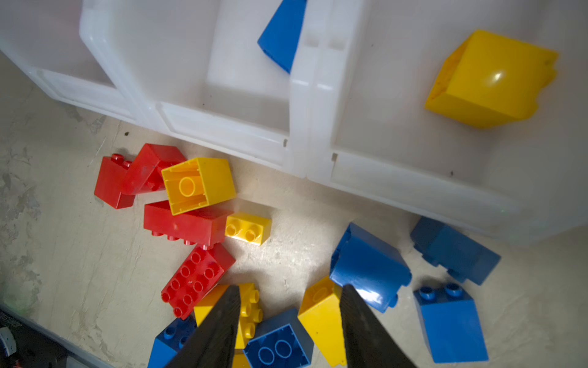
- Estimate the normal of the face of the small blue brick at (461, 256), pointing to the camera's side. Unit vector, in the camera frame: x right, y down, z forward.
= [-0.24, 0.08, -0.97]
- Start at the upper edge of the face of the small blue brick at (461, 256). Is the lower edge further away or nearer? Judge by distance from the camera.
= Further away.
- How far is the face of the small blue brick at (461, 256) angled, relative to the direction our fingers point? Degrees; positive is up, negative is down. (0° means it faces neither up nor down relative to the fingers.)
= 23
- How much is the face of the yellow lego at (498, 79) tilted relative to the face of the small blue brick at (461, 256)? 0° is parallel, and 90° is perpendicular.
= 3 deg.
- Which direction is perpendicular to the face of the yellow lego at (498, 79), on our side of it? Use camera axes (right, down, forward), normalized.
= [-0.20, 0.09, -0.98]
